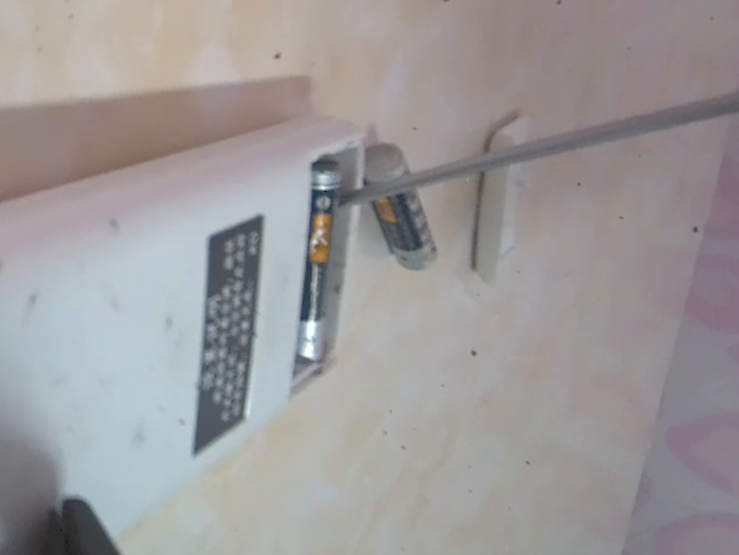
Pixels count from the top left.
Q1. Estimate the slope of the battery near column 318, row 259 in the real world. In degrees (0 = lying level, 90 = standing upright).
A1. 0°

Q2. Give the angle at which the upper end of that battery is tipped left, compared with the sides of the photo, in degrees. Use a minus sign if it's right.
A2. -5

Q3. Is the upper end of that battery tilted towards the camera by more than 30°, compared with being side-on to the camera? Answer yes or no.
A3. No

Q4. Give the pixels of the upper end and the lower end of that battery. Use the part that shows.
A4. column 327, row 157 and column 310, row 364

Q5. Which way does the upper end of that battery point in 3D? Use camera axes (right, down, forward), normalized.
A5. x=0.13, y=-0.92, z=-0.37

